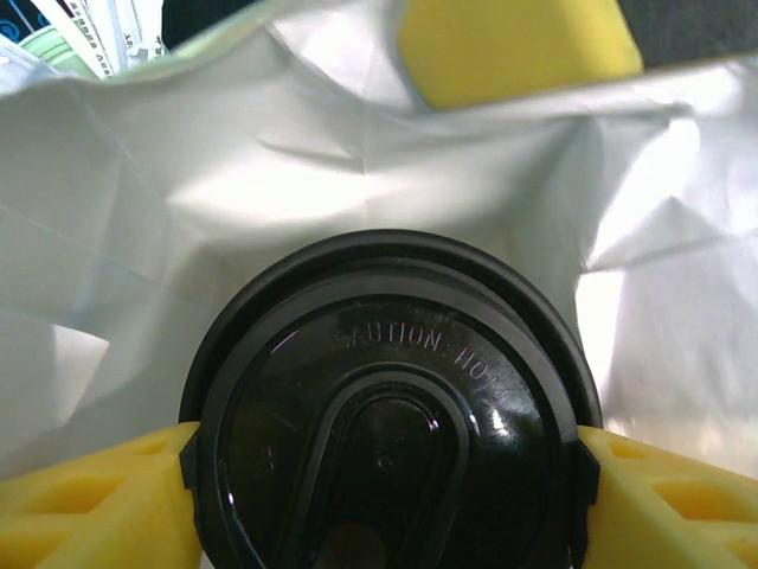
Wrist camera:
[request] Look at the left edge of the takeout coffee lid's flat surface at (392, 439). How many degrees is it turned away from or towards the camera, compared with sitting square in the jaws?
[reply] 1 degree towards.
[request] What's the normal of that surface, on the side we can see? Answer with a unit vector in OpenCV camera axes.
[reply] (-0.01, -0.06, -1.00)
